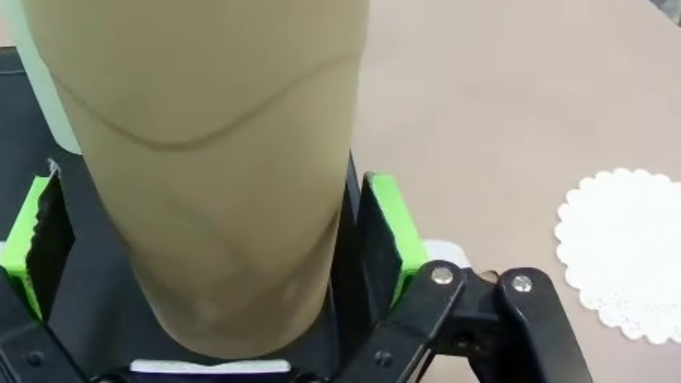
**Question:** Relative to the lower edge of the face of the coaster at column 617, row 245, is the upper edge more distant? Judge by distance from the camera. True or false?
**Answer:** True

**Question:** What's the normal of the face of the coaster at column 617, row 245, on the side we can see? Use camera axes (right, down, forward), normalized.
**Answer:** x=0.04, y=-0.69, z=-0.72

